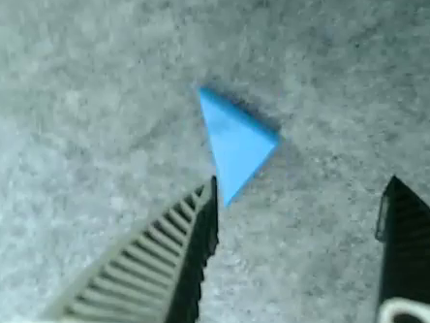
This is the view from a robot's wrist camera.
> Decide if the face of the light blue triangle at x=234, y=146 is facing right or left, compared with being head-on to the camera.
left
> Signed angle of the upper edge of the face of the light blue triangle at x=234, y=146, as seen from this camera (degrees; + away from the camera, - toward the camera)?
-22
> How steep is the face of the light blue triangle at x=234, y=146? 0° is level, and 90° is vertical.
4°
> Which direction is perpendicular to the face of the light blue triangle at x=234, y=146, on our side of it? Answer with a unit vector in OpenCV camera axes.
(-0.19, 0.39, -0.90)
